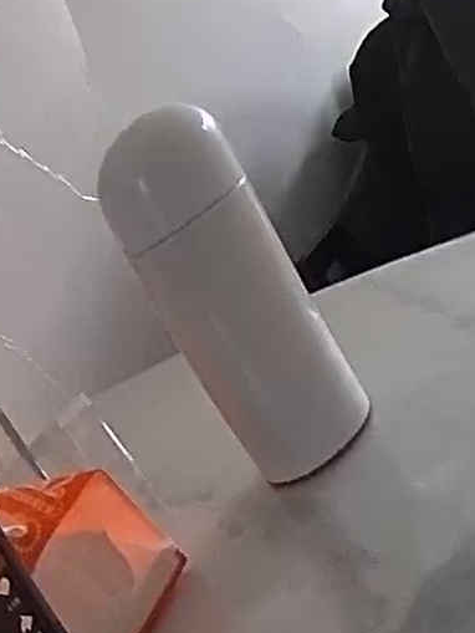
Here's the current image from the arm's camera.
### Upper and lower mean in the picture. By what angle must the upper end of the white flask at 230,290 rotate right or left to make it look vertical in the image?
Turn it 29° right

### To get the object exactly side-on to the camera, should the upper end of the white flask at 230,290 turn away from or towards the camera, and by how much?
Turn it 13° away from the camera

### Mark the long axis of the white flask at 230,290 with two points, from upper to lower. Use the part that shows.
142,114 and 332,461

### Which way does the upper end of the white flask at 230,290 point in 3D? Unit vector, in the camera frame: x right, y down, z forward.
x=-0.53, y=-0.82, z=-0.24

